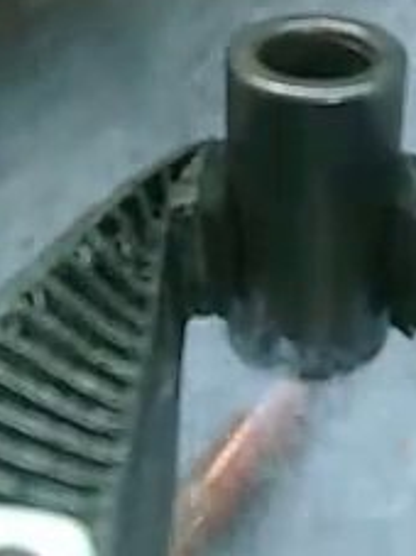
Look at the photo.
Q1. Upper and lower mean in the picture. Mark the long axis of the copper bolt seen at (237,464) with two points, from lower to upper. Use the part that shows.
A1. (165,547) and (304,385)

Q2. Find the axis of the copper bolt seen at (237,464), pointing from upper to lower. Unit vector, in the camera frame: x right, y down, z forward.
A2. [-0.69, 0.72, -0.02]

